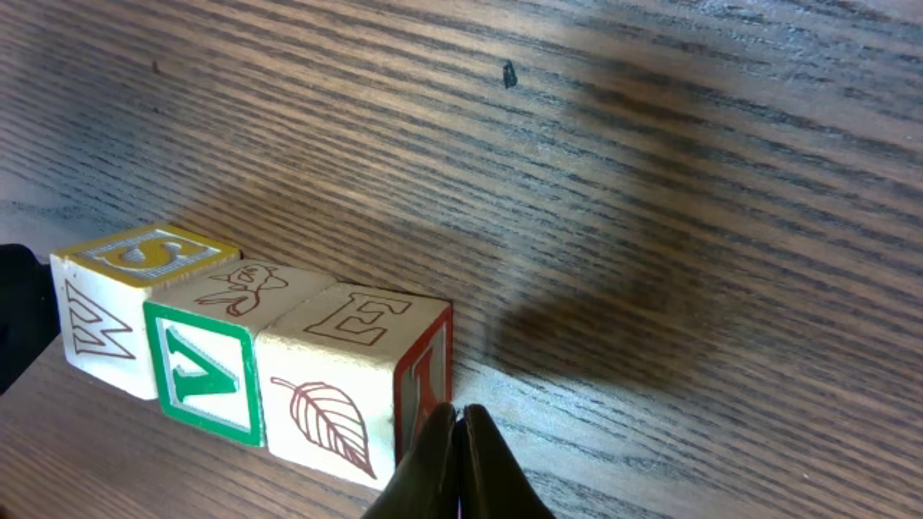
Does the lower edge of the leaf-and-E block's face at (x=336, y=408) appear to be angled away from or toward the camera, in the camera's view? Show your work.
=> Normal (right, down, forward): [-0.31, 0.27, -0.91]
Result: away
